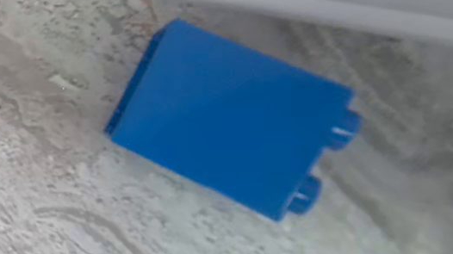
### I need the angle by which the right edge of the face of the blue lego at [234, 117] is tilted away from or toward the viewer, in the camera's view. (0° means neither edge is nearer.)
Away by 13 deg

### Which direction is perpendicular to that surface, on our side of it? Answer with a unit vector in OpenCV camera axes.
(0.21, 0.03, -0.98)

